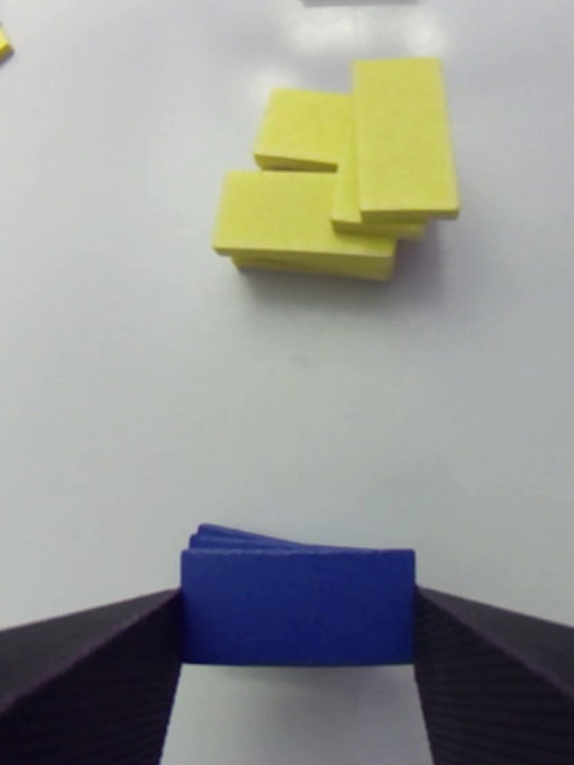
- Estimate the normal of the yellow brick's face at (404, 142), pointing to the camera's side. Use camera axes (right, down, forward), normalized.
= (-0.22, -0.18, -0.96)
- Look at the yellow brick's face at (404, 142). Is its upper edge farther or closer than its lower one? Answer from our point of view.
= Farther
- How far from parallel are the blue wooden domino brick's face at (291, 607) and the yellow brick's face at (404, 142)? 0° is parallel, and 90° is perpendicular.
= 12 degrees
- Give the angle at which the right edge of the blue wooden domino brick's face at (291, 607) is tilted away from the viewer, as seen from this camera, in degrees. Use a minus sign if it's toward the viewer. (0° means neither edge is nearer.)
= -2
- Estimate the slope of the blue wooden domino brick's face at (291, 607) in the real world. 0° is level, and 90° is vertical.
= 10 degrees
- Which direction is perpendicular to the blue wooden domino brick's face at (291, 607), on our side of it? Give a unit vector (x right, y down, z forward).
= (-0.04, -0.30, -0.95)
